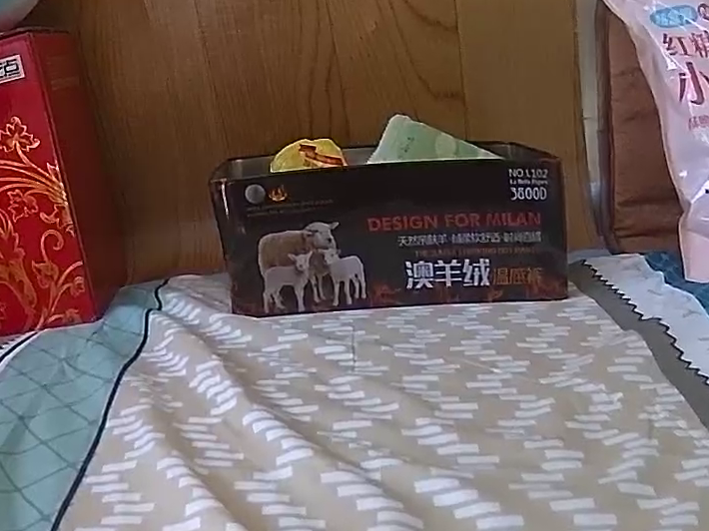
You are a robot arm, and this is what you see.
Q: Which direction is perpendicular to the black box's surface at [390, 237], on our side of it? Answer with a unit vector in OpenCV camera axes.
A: (0.08, 0.25, -0.96)
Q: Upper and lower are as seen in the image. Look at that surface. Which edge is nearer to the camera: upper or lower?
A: upper
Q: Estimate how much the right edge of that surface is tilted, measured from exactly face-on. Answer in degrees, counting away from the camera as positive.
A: 7
